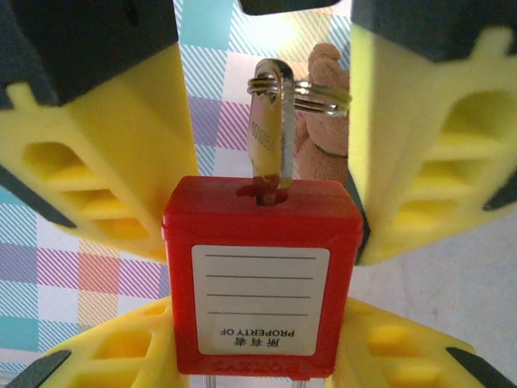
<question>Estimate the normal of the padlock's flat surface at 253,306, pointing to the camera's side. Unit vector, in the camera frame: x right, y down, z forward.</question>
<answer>x=0.02, y=0.40, z=-0.92</answer>
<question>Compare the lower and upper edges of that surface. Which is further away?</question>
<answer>Lower.</answer>
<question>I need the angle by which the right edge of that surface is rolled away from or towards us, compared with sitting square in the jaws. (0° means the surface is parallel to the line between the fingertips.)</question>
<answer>0 degrees.</answer>
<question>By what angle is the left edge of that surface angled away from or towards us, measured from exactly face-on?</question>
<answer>0 degrees.</answer>
